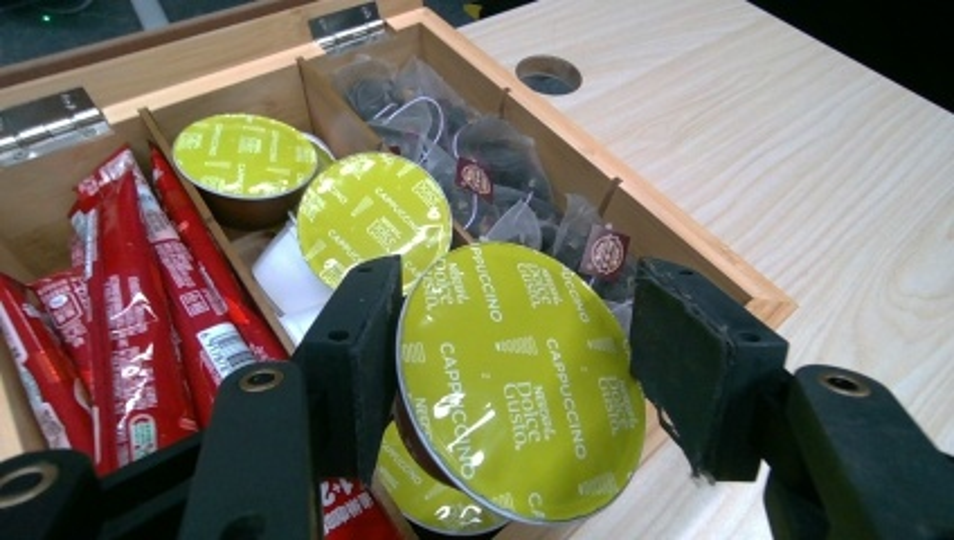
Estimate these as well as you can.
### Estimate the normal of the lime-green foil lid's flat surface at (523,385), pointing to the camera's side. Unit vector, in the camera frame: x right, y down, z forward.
(0.24, -0.53, -0.81)

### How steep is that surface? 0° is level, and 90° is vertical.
9 degrees.

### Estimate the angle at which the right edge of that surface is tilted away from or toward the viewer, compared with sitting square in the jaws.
Away by 14 degrees.

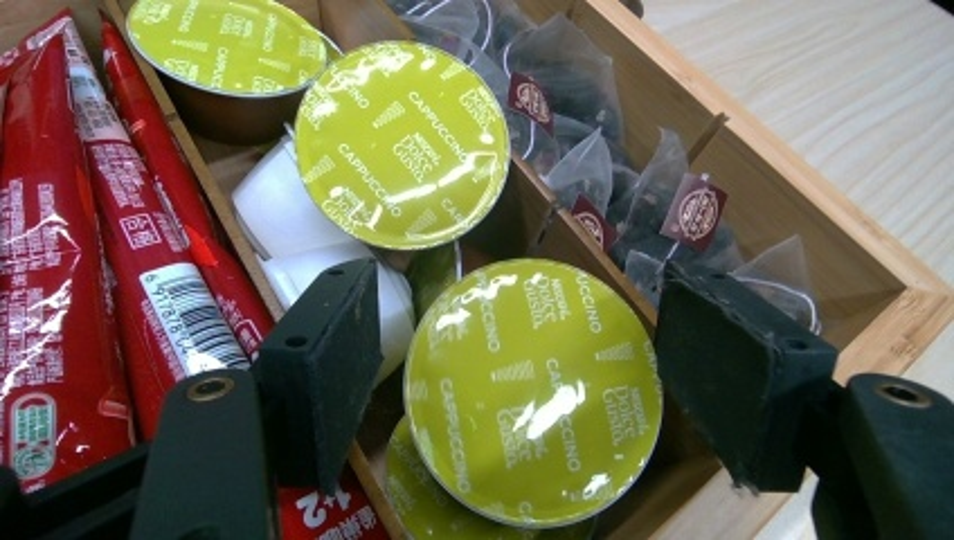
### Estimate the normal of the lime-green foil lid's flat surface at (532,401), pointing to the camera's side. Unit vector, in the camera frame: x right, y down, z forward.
(0.01, -0.37, -0.93)

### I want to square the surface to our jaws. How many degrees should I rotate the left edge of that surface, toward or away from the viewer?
Turn it away from the viewer by 1 degree.

